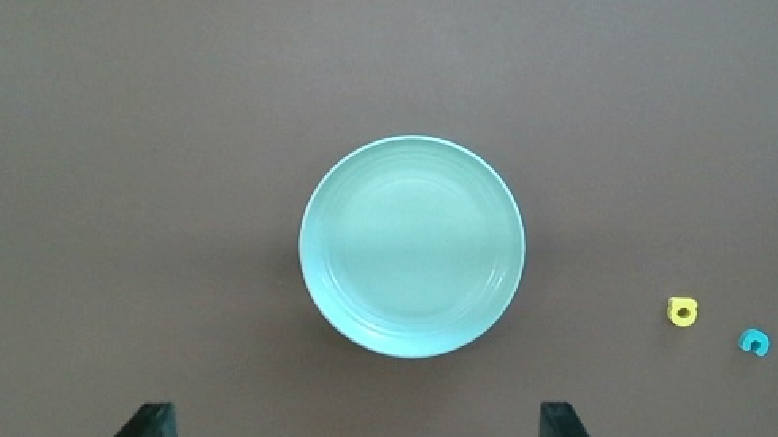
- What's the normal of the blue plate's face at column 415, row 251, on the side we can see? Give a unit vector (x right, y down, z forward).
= x=-0.03, y=0.15, z=-0.99
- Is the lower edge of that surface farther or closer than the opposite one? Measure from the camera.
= Farther.
